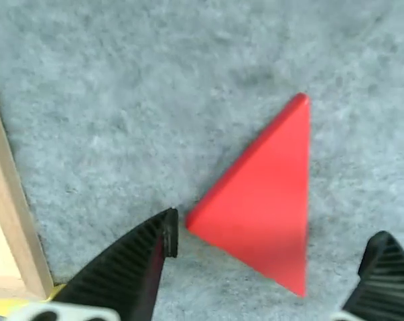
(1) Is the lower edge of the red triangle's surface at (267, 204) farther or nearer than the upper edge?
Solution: farther
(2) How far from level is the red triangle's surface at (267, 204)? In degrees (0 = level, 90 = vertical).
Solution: 3°
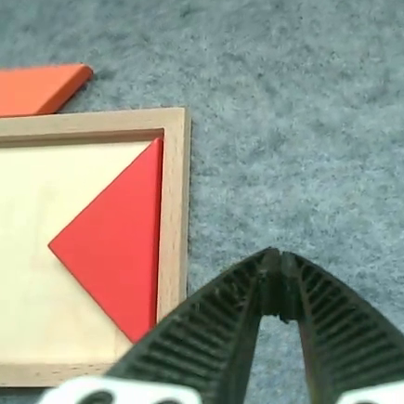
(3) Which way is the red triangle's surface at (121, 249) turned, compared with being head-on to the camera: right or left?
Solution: left
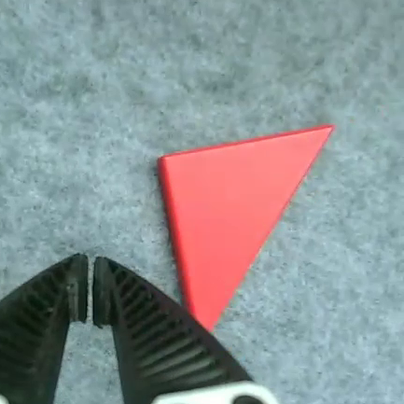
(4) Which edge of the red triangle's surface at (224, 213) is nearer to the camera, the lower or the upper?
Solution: upper
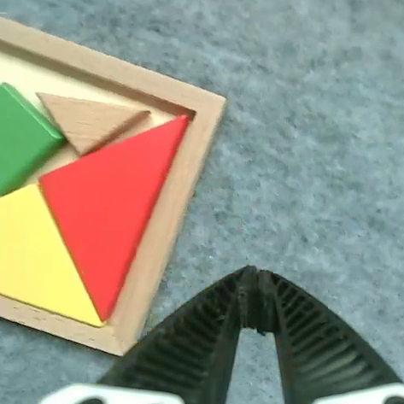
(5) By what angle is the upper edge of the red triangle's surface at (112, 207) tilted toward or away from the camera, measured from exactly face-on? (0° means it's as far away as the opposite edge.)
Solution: 0°
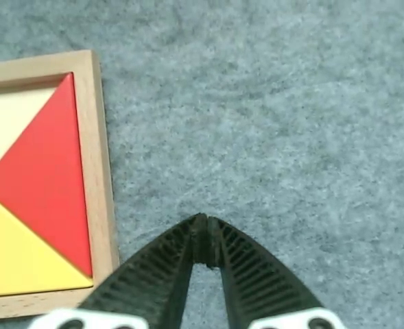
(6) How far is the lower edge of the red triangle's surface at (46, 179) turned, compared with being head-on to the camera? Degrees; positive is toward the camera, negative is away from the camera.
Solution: 3
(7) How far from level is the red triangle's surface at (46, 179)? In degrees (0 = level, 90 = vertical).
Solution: 1°
